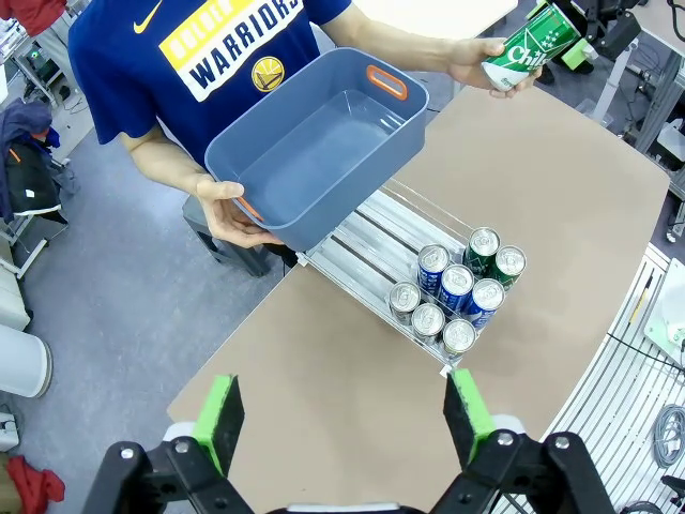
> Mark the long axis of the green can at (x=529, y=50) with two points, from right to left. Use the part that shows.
(x=565, y=16) and (x=492, y=84)
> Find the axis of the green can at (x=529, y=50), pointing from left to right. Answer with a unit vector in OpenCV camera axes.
[0.41, -0.34, -0.85]
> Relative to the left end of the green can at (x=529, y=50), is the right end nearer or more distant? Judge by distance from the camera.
nearer
